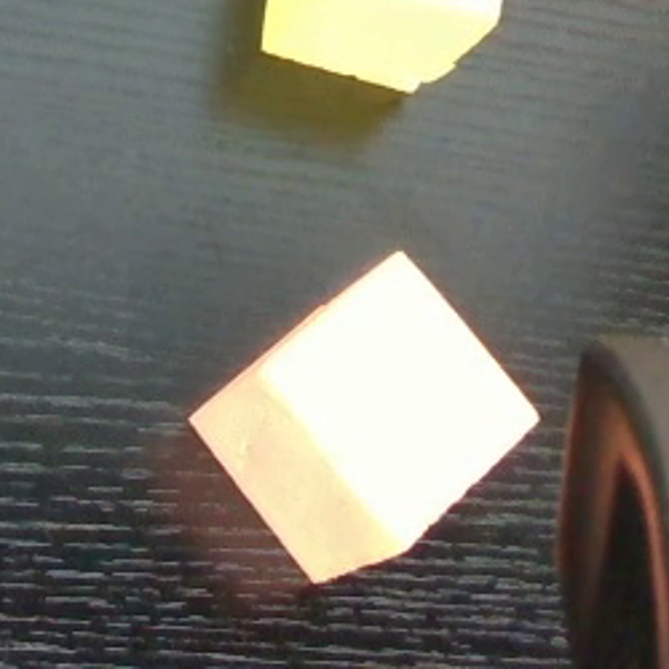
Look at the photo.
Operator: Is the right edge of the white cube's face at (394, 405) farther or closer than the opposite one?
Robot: Farther
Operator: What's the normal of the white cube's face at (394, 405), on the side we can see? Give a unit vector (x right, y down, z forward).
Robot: [0.40, -0.31, -0.86]
